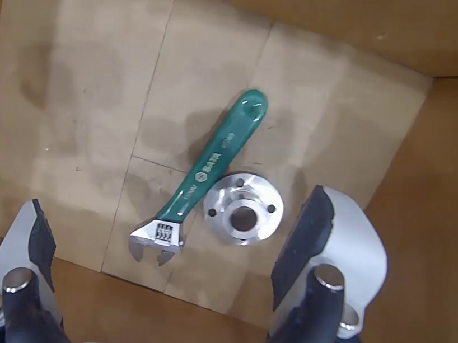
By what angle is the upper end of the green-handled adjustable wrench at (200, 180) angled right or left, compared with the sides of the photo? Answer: right by 35°
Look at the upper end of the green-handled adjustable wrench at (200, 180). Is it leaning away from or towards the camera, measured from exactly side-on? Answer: towards the camera
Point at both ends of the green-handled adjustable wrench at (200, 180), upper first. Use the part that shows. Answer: (260, 91) and (141, 264)
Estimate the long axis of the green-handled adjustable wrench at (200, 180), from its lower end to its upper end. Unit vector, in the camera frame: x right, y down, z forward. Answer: [0.57, -0.79, -0.22]
